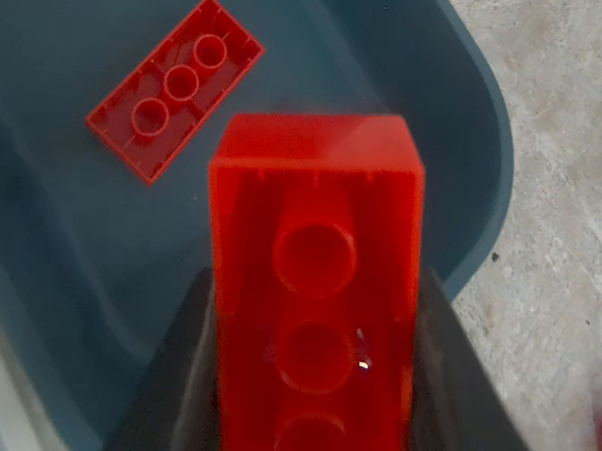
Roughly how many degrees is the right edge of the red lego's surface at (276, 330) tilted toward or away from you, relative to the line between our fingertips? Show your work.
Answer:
Normal (right, down, forward): [-0.04, 0.50, -0.87]
Line between the fingertips: [1.00, 0.00, -0.01]
Result: 2 degrees toward me
